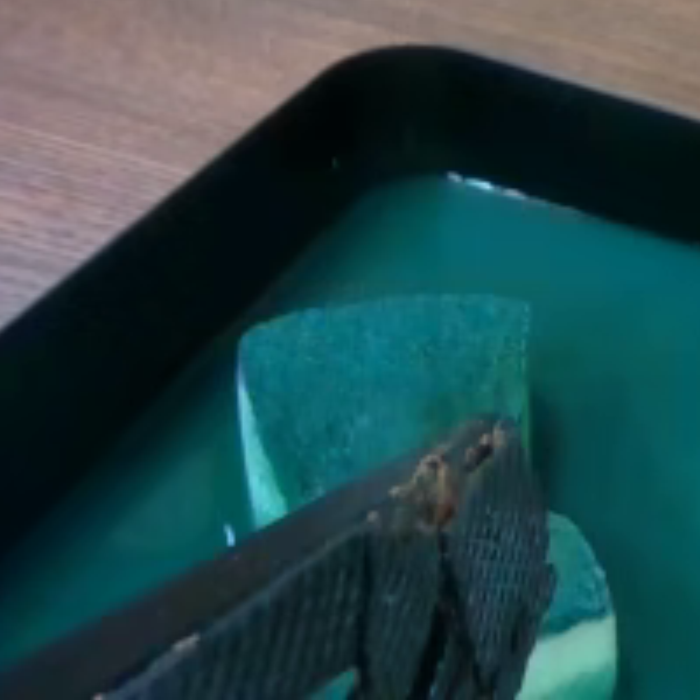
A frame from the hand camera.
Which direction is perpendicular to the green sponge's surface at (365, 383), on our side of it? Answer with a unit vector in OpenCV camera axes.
(0.02, -0.51, -0.86)
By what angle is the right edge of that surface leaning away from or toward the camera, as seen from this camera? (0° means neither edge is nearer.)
Away from the camera by 2°
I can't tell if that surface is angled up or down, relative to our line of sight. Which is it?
Up
